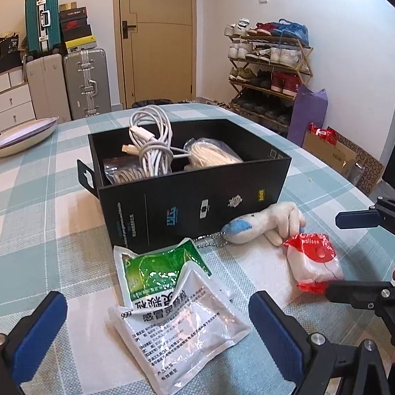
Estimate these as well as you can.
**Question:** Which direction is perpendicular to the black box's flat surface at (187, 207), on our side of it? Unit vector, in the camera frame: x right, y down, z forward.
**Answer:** [0.45, 0.55, -0.70]

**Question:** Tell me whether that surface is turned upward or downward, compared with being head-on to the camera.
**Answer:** down

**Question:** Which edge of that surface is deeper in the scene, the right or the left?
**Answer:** right

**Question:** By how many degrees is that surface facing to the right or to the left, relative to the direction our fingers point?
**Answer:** right by 21 deg

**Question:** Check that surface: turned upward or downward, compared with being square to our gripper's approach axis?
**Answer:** down

